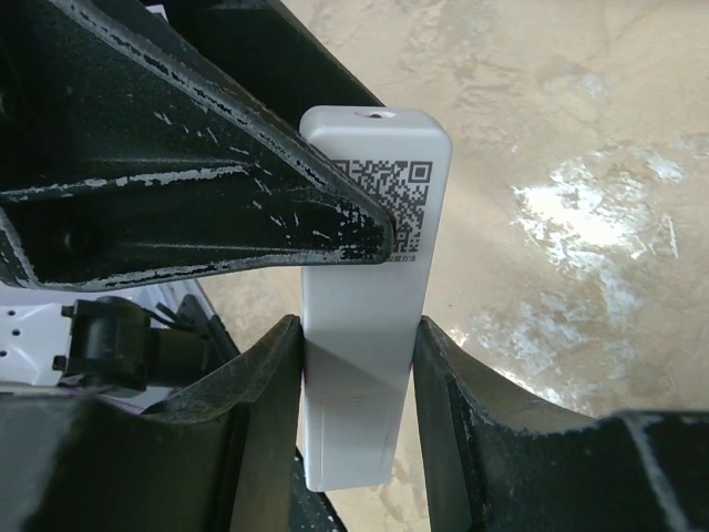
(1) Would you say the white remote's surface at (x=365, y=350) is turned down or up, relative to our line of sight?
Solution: down
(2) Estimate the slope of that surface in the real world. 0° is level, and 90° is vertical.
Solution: 66 degrees
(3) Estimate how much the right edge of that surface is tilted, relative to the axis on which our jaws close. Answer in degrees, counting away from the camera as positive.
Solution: 5
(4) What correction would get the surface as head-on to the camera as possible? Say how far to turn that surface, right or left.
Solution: turn it 7 degrees left
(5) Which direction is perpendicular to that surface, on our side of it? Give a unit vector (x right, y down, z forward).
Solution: x=0.06, y=0.55, z=-0.83
